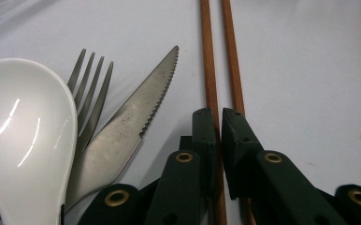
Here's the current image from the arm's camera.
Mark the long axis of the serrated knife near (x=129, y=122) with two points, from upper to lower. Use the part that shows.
(x=181, y=49) and (x=67, y=210)
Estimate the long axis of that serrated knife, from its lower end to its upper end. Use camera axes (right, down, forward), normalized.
(0.42, -0.76, 0.49)
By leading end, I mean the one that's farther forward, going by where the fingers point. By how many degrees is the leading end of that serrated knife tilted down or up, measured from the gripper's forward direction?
up by 37 degrees
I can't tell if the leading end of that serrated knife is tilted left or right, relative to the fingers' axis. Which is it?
right
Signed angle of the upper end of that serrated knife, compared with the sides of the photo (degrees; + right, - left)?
35
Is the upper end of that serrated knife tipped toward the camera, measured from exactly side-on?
no
